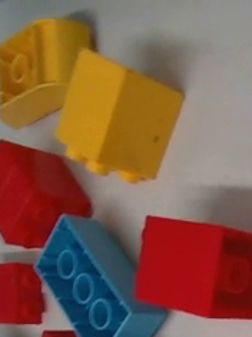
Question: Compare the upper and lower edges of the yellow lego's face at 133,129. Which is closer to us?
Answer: Upper.

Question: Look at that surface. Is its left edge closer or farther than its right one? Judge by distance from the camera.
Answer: Closer.

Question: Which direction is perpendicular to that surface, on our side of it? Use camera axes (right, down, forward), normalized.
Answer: [0.54, 0.32, -0.78]

